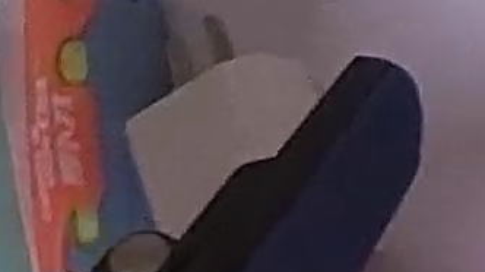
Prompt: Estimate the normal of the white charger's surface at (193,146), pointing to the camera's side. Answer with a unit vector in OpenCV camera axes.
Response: [-0.59, 0.00, -0.80]

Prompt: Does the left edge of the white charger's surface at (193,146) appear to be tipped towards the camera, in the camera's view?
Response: No

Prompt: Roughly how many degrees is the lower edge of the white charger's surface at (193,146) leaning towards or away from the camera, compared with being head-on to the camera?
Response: 0 degrees

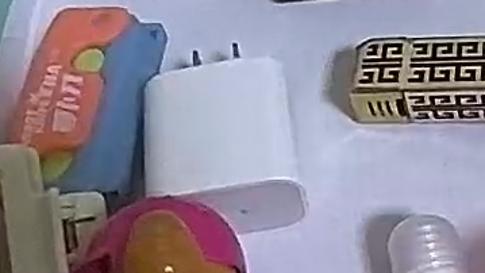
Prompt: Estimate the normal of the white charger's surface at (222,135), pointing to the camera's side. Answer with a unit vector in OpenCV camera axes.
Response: [-0.15, -0.55, -0.82]

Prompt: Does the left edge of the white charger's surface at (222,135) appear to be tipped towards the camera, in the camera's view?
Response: No

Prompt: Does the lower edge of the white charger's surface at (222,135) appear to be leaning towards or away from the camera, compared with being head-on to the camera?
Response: Towards

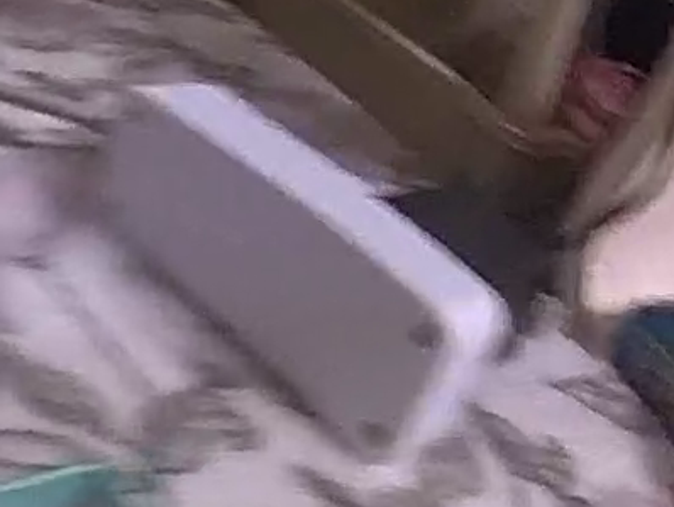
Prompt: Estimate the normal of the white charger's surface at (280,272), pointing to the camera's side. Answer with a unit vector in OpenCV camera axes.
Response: [-0.57, 0.16, -0.81]

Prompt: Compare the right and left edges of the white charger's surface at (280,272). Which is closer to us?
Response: Right

